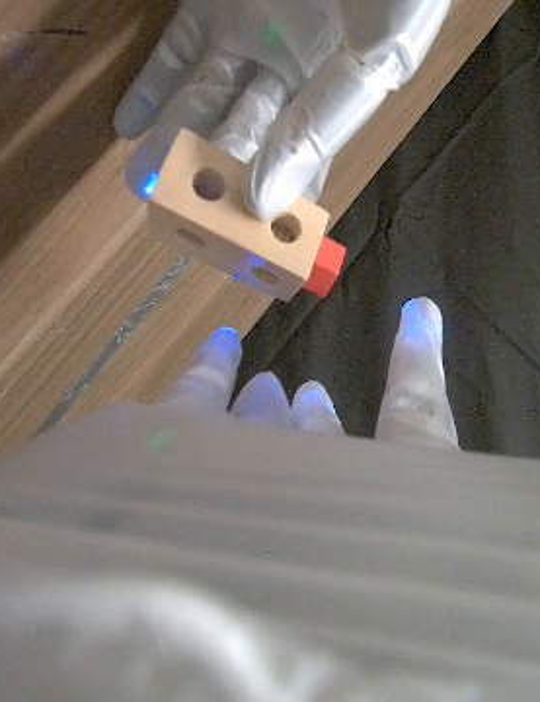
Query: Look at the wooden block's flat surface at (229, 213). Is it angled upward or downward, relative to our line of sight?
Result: up
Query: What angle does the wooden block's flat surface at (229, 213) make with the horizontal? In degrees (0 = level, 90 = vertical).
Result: 74 deg
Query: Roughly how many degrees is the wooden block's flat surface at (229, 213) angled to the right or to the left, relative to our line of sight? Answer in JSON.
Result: {"direction": "right", "degrees": 5}
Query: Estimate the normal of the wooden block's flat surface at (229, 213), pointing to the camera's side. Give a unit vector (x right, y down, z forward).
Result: (0.15, -0.11, -0.98)
